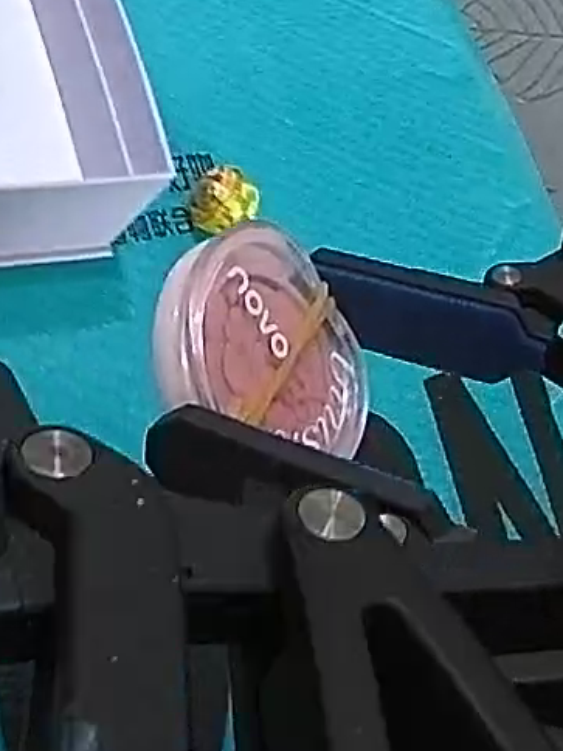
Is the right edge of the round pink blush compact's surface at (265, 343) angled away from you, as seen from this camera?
yes
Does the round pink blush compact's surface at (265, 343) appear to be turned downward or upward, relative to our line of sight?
up
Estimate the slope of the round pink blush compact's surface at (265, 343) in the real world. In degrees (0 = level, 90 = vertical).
11°
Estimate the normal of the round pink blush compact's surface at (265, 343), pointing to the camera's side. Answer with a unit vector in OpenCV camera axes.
[0.72, -0.25, -0.65]
